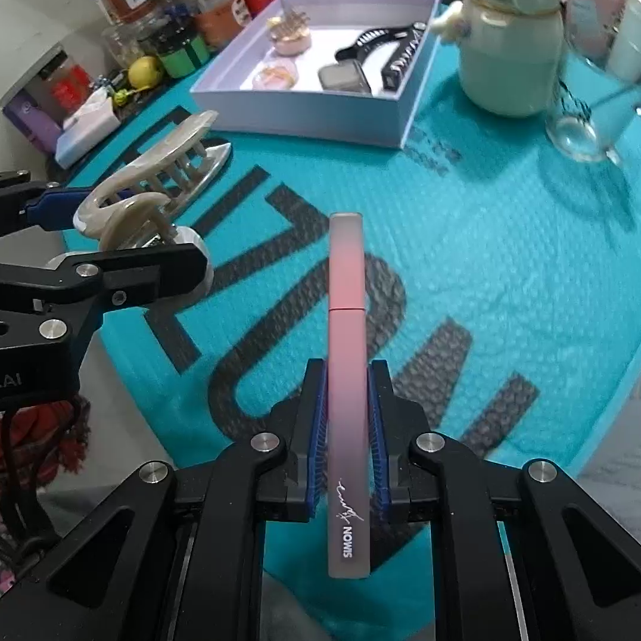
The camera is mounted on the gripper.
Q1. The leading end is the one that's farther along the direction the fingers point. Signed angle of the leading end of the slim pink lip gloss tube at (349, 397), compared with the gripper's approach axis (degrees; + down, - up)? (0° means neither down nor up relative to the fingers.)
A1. -50

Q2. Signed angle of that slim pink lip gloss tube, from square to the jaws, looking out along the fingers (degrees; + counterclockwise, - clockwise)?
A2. 1

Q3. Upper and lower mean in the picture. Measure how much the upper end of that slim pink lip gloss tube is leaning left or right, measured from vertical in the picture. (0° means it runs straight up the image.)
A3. 1 degree left

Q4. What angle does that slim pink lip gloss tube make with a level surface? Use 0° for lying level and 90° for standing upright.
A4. 0 degrees

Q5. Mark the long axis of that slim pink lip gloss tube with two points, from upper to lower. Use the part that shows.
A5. (346, 213) and (351, 578)

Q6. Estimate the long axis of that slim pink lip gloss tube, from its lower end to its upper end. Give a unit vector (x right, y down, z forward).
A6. x=0.02, y=-0.95, z=0.30

